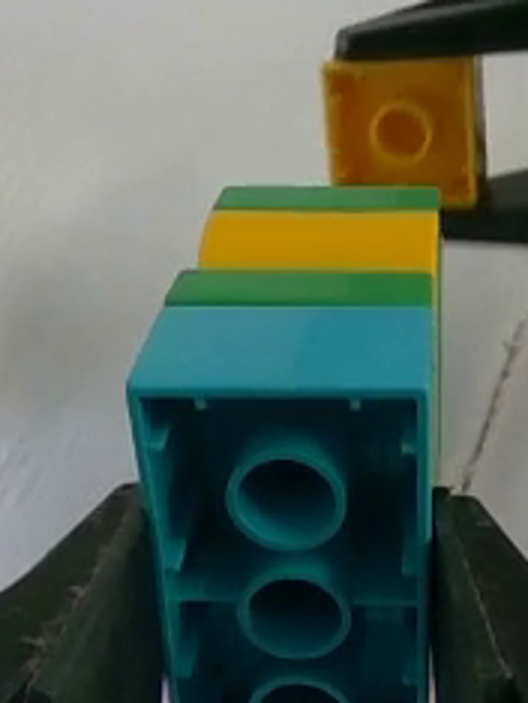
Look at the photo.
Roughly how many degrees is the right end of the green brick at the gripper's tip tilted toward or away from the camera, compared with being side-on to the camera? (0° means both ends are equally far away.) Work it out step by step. Ends: right (433, 289); left (166, 288)
Axis, left to right (right, down, forward): x=0.99, y=0.01, z=-0.14
Result: Toward the camera by 6 deg.
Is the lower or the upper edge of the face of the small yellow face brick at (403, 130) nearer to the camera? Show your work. Normal (right, down, forward): x=-0.24, y=0.37, z=-0.90
Result: The upper edge.
